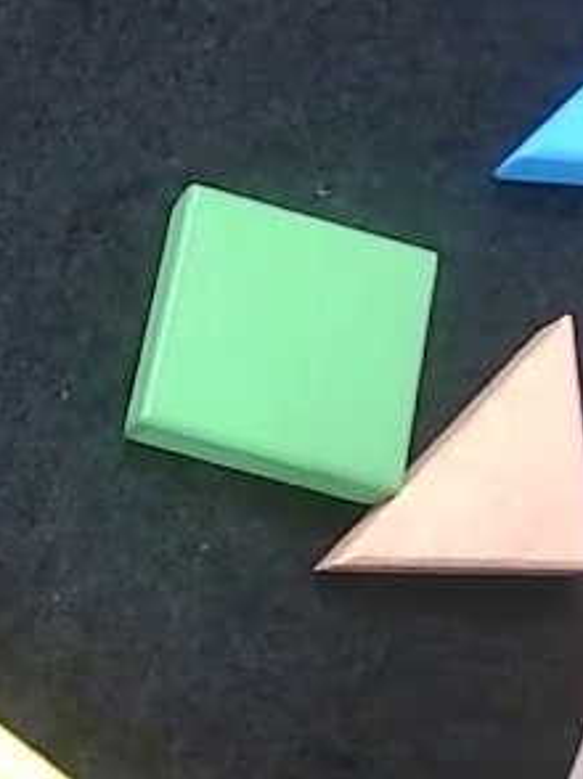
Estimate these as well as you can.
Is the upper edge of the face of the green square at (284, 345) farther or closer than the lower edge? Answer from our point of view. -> Farther.
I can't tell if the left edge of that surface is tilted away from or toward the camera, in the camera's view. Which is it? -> Toward the camera.
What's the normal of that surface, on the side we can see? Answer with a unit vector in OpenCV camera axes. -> [0.38, -0.27, -0.88]
